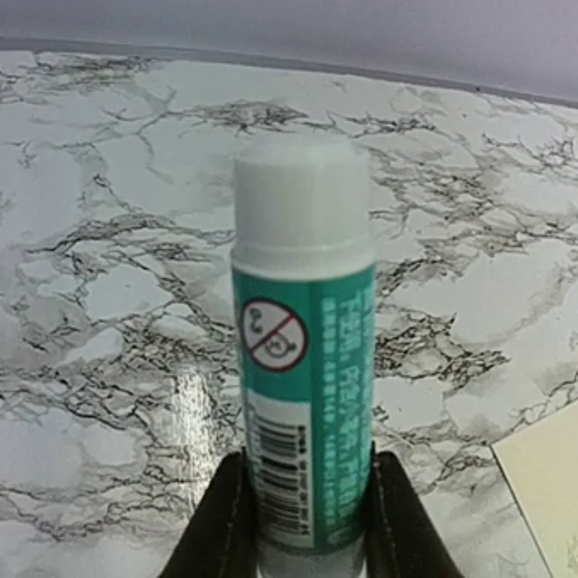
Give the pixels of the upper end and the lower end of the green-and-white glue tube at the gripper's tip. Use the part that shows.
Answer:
(x=298, y=134) and (x=315, y=575)
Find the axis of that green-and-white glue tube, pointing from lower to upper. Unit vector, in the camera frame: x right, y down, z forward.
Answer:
[-0.04, -0.95, -0.31]
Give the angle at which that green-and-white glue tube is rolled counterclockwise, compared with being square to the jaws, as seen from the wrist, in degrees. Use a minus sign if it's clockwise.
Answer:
1
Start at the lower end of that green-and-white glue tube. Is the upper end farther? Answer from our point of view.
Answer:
no
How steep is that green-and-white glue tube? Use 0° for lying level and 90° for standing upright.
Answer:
45°
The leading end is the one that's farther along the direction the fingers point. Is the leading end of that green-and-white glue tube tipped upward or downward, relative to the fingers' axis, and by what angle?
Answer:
73° up
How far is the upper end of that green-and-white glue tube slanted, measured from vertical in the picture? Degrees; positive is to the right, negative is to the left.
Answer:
-2
